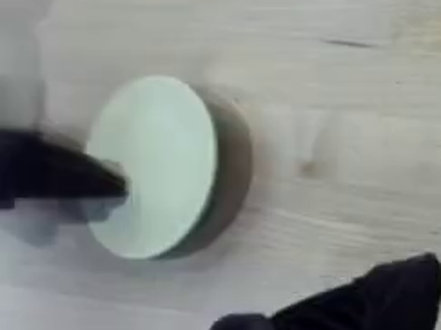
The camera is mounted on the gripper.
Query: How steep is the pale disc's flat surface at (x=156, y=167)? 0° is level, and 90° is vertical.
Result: 10 degrees
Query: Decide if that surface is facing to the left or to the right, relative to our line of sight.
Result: left
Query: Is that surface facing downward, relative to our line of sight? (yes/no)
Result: no
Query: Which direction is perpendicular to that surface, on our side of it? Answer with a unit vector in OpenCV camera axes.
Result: (-0.71, -0.20, -0.68)
